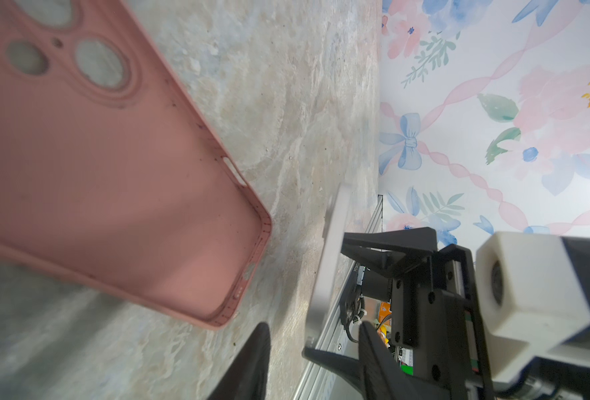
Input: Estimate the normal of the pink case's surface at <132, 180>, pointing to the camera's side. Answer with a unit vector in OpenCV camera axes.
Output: [0.86, 0.08, -0.50]
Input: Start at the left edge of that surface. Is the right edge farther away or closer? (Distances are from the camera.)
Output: farther away
